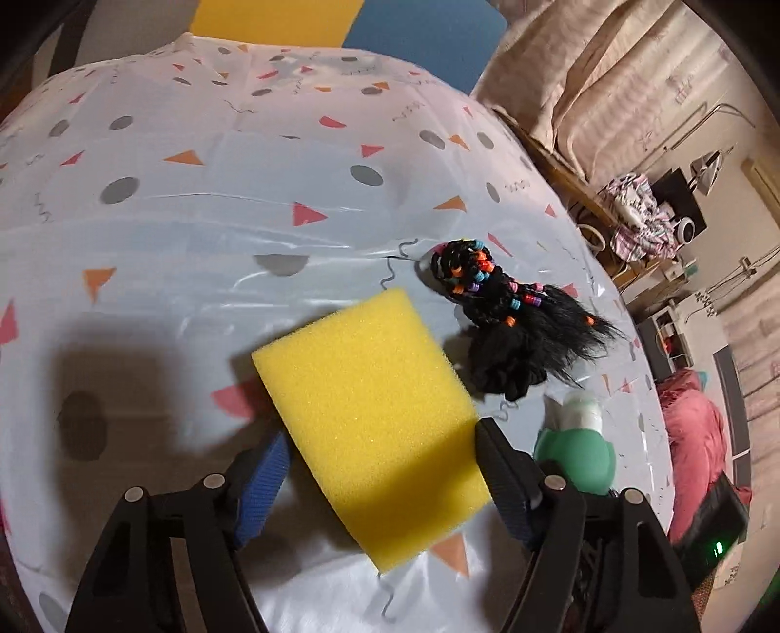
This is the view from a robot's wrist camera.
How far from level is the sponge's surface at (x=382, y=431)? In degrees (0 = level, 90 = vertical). 19 degrees
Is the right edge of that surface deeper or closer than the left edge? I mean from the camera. deeper
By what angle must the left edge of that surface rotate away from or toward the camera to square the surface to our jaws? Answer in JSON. {"turn": "away", "degrees": 8}
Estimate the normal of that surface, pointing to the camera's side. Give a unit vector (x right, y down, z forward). x=0.17, y=-0.42, z=-0.89
